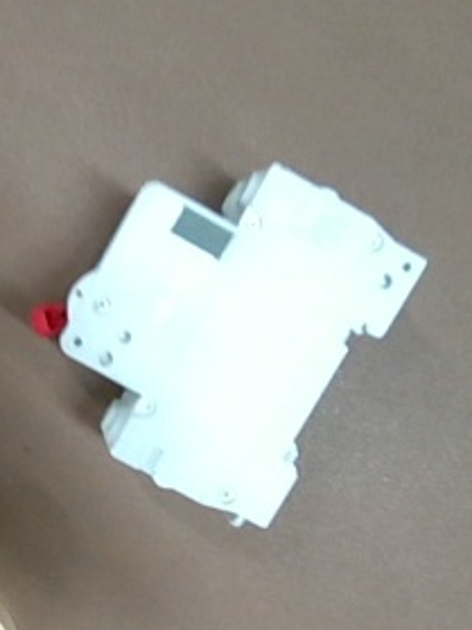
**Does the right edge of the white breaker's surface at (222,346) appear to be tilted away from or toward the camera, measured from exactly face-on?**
away

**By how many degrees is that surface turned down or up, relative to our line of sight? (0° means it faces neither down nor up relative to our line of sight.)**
3° down

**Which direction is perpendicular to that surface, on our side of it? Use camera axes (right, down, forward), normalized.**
(0.19, 0.02, -0.98)

